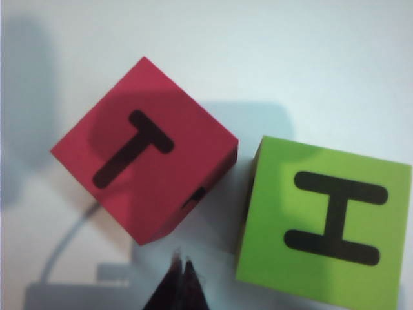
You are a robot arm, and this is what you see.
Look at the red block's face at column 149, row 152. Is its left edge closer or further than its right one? Further
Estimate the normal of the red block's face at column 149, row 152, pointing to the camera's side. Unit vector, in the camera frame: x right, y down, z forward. (-0.08, -0.17, -0.98)
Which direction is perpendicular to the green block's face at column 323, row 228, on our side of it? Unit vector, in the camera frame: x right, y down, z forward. (-0.09, -0.15, -0.98)
